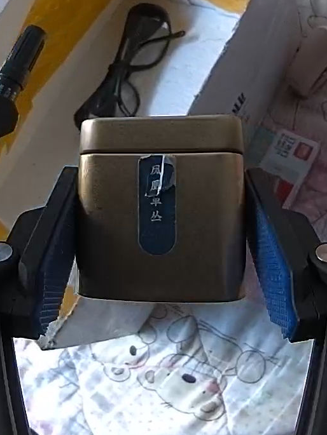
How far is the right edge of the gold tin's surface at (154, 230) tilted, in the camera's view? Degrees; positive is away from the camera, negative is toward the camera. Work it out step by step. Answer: Normal (right, down, forward): x=-0.10, y=0.07, z=-0.99
Result: -7
